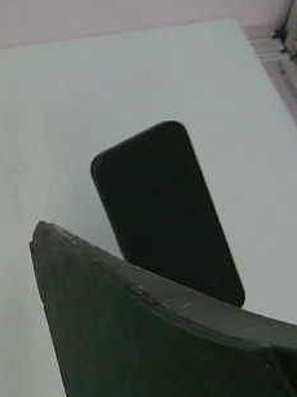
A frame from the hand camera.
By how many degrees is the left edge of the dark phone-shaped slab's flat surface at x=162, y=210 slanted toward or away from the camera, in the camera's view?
34° toward

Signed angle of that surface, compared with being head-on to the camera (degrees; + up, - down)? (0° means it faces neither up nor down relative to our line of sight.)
-15

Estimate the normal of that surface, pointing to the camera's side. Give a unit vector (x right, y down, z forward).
(0.53, 0.19, -0.82)

